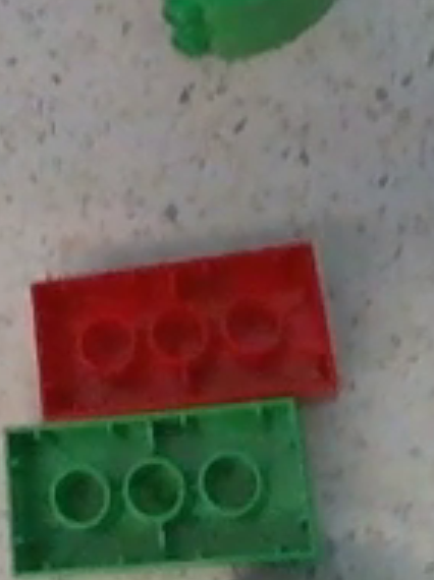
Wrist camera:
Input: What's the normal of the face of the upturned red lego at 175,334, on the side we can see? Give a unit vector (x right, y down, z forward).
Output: [-0.06, -0.09, -0.99]
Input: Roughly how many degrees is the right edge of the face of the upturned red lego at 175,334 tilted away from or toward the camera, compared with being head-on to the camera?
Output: Toward by 5°.
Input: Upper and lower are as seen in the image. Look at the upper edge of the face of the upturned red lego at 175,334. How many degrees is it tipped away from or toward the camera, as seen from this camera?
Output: Away by 3°.
